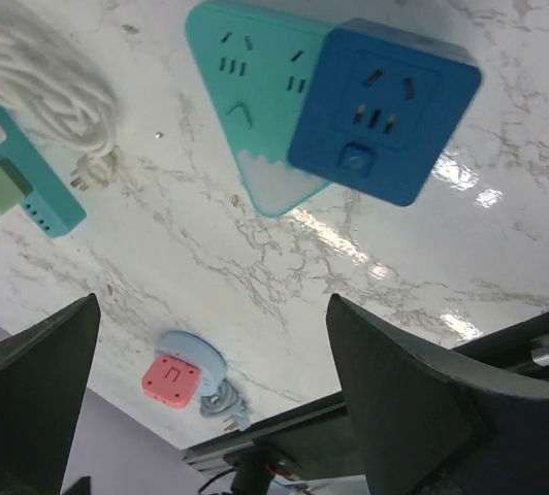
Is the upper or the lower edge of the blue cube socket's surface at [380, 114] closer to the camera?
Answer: Upper
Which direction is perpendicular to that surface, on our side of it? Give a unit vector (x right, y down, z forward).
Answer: [-0.27, 0.50, -0.82]
